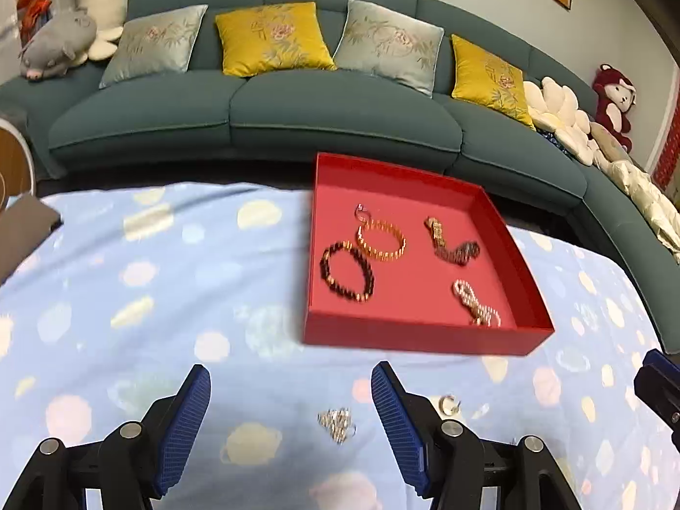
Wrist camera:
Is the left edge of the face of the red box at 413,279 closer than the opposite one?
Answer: yes
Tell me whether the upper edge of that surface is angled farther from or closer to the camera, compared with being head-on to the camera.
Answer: farther
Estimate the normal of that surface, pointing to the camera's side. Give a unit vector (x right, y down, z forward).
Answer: x=0.18, y=-0.70, z=-0.69
